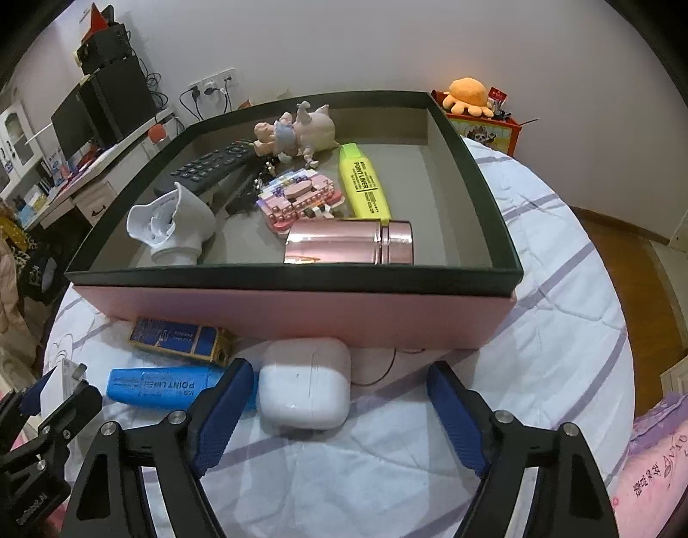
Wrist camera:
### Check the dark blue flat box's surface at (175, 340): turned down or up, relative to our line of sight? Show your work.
Normal (right, down, forward): x=-0.11, y=-0.57, z=-0.81
Result: up

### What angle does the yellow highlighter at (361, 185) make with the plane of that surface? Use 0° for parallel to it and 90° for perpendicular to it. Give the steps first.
Ends: upper (344, 144); lower (378, 226)
Axis, lower to upper (right, down, forward): x=-0.19, y=-0.81, z=0.56
Other normal: x=-0.11, y=-0.57, z=-0.81
Result: 2 degrees

